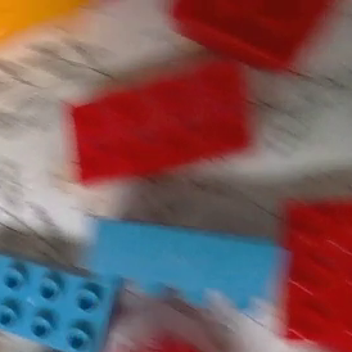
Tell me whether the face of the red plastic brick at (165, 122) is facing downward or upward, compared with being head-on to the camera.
upward

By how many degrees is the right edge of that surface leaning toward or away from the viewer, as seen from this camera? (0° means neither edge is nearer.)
toward the viewer by 12 deg

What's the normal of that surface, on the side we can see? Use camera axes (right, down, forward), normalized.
(-0.18, -0.09, -0.98)

